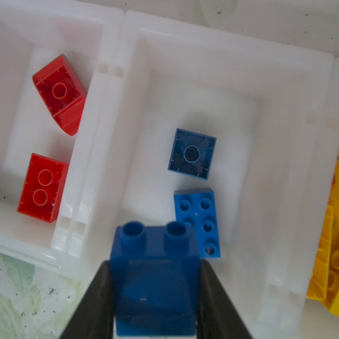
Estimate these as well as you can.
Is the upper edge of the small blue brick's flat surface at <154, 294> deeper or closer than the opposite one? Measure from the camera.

closer

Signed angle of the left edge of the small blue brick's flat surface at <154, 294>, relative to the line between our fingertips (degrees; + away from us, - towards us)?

-1

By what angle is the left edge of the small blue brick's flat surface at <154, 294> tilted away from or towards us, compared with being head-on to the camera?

0°

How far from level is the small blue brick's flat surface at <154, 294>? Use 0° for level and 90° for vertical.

10°

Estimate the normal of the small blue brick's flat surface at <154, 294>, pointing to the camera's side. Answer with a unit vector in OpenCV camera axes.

[0.06, 0.22, -0.97]

